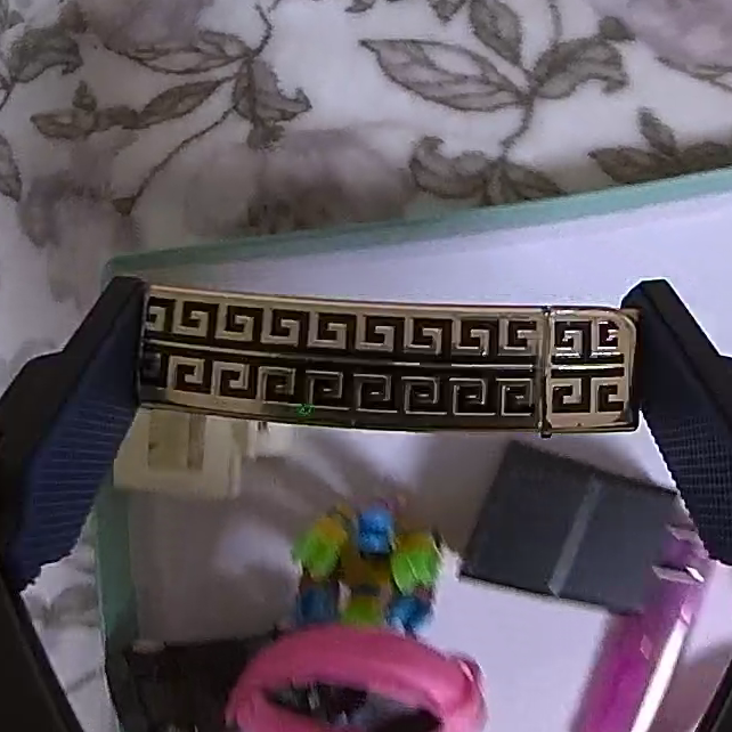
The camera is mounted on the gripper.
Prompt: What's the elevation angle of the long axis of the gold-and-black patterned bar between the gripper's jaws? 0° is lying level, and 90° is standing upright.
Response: 8 degrees.

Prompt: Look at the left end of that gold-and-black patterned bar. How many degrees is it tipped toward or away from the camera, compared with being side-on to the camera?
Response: 1 degree away from the camera.

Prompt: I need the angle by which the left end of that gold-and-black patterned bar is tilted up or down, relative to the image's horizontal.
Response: 3 degrees up.

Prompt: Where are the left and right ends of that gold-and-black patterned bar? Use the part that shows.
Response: (139, 342) and (638, 370)

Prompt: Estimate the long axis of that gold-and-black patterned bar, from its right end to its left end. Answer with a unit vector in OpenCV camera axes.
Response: (-1.00, -0.06, 0.04)

